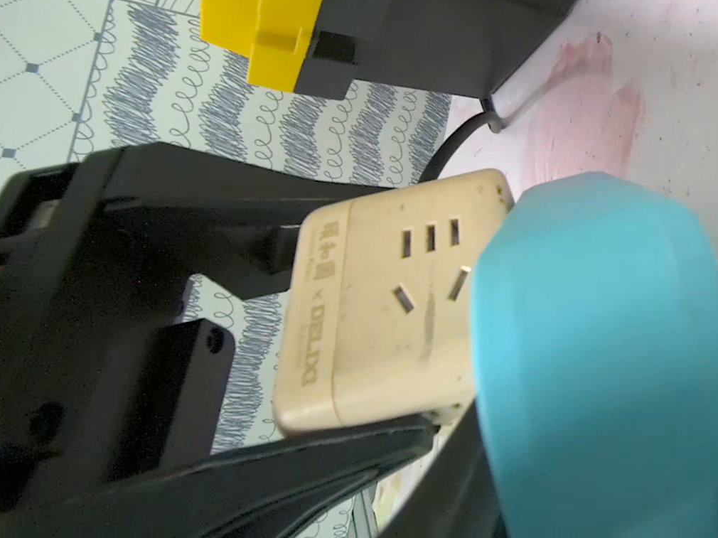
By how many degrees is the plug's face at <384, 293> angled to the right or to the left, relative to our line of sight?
Left by 25°
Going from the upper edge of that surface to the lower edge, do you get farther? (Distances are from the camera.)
Nope
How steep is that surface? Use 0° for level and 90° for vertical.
54°
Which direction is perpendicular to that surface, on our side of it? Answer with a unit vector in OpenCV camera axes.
(-0.42, -0.39, -0.82)
